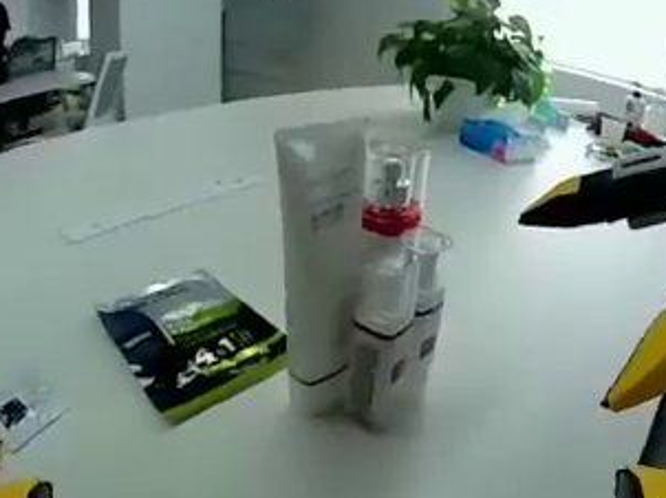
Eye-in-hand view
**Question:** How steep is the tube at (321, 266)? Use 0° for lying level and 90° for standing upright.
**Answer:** 86°.

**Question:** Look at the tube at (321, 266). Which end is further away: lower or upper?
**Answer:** Lower.

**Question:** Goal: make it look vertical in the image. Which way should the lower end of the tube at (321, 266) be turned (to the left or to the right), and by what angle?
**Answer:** Turn it right by 3°.

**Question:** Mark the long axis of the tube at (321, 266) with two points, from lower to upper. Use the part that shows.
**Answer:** (314, 415) and (330, 118)

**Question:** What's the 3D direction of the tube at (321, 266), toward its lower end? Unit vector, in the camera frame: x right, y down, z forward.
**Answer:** [-0.06, 0.91, 0.41]

